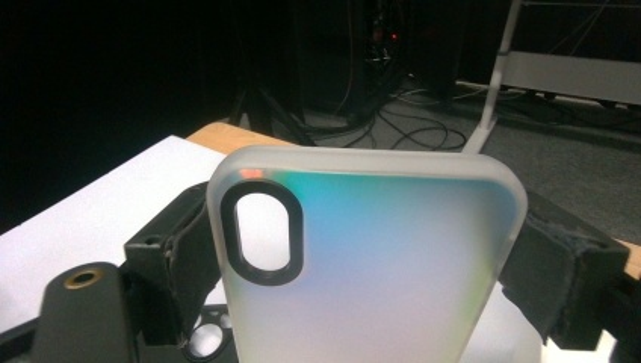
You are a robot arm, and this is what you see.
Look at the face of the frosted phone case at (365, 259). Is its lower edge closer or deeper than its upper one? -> deeper
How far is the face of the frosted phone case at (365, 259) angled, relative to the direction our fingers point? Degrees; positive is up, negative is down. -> -10
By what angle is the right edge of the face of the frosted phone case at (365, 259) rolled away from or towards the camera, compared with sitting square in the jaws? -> towards by 2°
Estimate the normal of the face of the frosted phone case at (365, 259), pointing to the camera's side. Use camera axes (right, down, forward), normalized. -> (-0.02, 0.46, -0.89)
